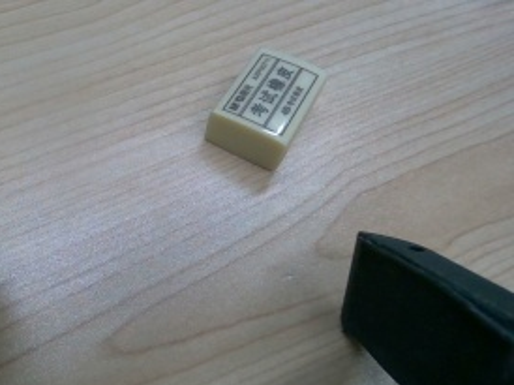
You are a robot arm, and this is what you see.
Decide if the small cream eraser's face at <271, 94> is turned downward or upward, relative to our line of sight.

Upward

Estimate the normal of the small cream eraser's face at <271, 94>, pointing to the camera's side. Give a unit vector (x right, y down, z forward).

[0.27, -0.51, -0.82]

